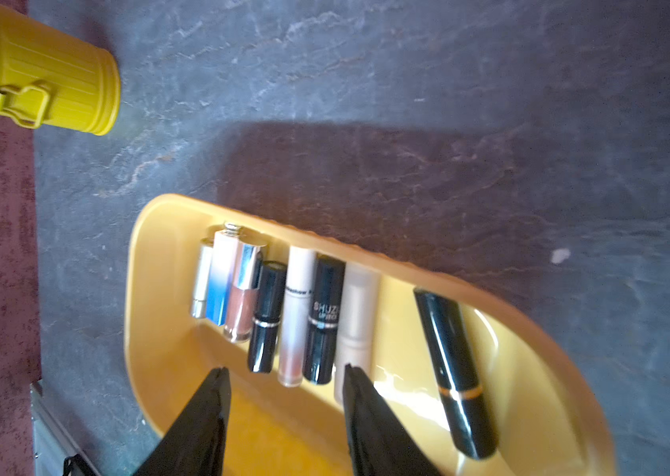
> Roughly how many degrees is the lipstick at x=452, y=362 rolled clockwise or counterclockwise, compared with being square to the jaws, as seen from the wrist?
CCW by 18 deg
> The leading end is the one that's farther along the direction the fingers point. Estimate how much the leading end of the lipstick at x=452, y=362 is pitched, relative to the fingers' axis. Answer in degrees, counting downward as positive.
-60
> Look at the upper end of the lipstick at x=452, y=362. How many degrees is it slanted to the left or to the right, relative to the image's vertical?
Left by 16 deg
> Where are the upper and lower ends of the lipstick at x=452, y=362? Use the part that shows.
x=431, y=285 and x=480, y=459
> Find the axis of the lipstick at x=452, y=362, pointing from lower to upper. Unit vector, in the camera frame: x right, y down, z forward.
(-0.27, -0.96, -0.01)
